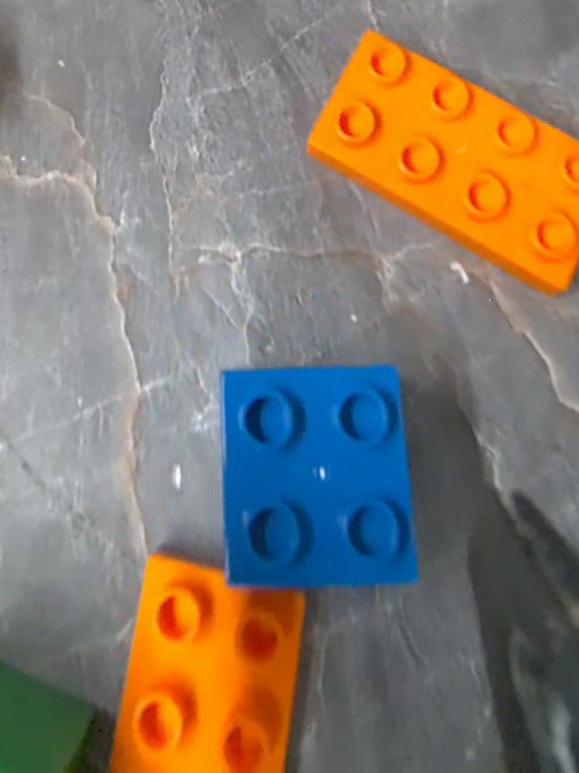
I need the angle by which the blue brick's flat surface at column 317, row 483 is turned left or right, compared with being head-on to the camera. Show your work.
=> Normal (right, down, forward): [0.00, 0.04, -1.00]
Result: right by 2 deg
